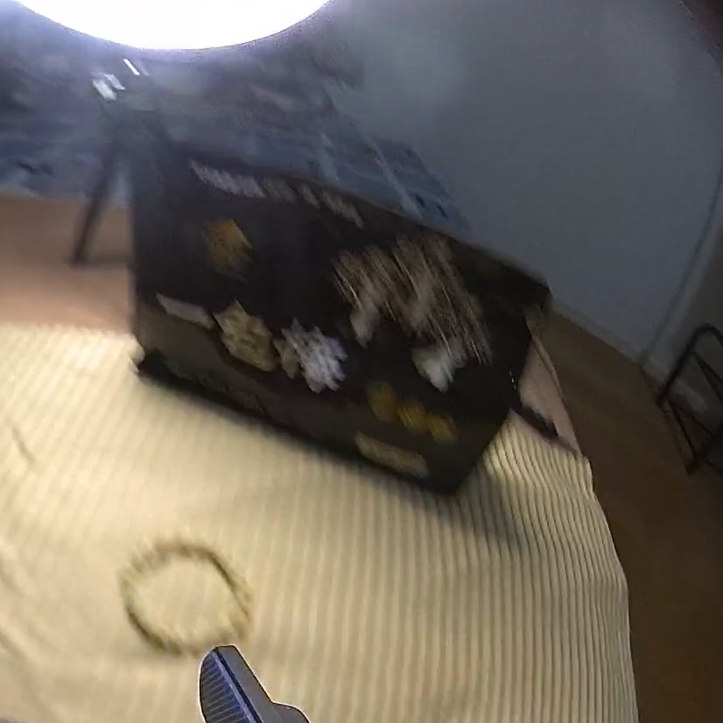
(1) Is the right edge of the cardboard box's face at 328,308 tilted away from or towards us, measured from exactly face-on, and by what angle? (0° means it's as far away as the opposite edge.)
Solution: 3 degrees towards
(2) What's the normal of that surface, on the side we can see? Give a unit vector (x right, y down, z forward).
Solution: x=0.00, y=0.21, z=-0.98
